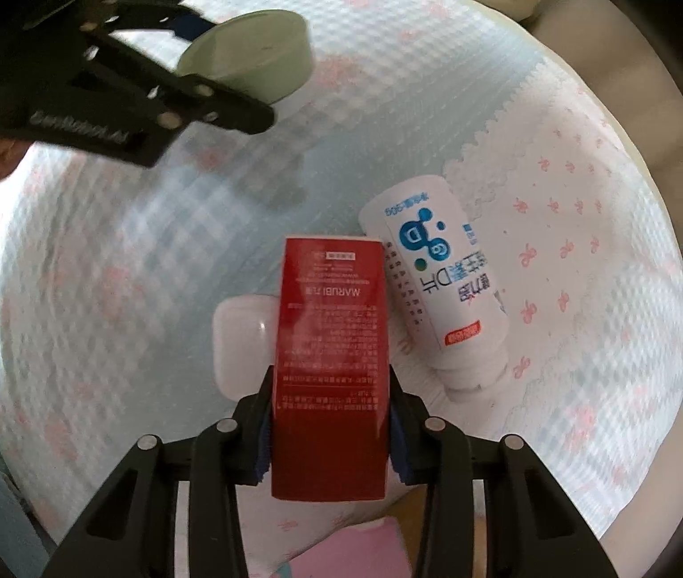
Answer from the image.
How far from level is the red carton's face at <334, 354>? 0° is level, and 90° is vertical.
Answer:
14 degrees
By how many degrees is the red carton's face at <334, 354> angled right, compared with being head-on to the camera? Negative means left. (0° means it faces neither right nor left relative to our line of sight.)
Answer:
3
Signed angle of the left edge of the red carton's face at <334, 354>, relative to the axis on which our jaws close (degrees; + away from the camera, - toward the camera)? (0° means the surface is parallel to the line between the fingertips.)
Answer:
-1
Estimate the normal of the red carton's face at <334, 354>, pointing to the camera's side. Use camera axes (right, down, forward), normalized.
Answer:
x=0.07, y=-0.33, z=-0.94
